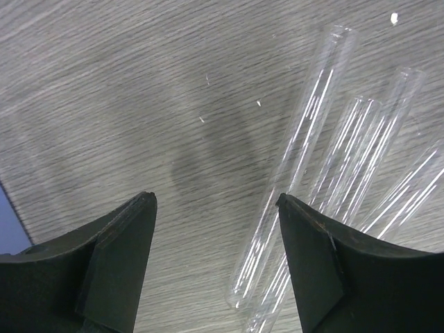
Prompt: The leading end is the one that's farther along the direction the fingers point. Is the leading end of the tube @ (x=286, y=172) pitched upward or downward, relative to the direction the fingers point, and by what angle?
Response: Upward by 57 degrees.

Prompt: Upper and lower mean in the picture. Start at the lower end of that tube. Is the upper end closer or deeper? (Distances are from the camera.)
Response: Closer.

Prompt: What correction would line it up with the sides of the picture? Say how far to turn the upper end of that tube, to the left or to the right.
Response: Turn it to the left by 22 degrees.

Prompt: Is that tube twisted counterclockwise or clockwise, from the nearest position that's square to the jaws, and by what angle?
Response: Clockwise by 21 degrees.

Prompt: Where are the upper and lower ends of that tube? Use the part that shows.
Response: (x=345, y=27) and (x=231, y=306)

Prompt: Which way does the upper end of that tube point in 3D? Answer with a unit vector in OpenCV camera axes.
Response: x=0.30, y=-0.91, z=-0.28

